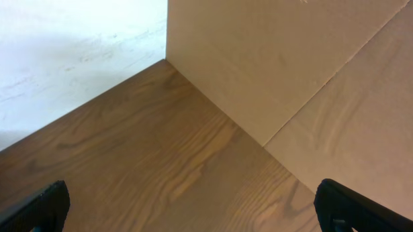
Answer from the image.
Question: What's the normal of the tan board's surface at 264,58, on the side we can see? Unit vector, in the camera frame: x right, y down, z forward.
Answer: (-0.70, 0.54, -0.47)

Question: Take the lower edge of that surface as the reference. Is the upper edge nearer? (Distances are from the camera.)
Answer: yes

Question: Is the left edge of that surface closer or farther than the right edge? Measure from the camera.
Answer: farther

